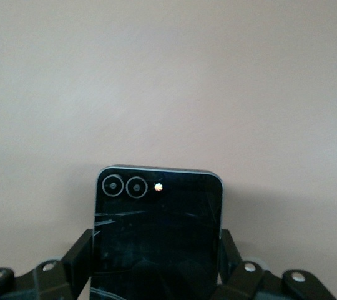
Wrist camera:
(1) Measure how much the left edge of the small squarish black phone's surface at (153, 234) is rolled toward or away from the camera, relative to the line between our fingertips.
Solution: 1° toward
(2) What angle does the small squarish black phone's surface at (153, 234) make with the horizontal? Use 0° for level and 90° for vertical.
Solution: 1°
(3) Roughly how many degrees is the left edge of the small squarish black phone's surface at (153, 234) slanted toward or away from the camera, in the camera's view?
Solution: 3° away
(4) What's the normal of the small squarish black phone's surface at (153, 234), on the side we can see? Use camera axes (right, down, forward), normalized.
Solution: x=0.00, y=-0.02, z=-1.00
